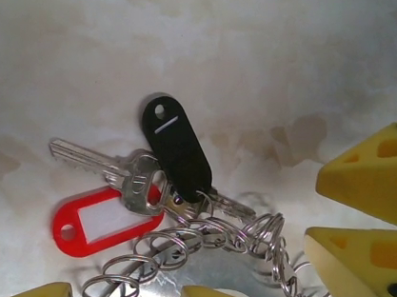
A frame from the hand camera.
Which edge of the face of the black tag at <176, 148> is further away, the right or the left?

the right edge

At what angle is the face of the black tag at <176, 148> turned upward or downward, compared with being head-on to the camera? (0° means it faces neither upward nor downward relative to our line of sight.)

upward by 4 degrees

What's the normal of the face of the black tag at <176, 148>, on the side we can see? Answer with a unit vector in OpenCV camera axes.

(0.63, -0.06, -0.78)

